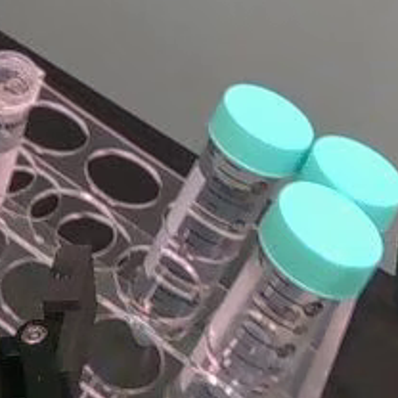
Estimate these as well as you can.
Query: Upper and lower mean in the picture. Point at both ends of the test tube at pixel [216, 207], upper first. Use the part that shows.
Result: [280, 95] and [149, 327]
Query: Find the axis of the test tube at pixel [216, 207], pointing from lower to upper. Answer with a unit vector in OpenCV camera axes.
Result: [0.42, -0.74, -0.53]
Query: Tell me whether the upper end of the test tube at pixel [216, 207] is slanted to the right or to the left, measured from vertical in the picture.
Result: right
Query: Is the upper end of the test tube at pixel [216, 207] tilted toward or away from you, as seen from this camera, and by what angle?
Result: toward by 33°
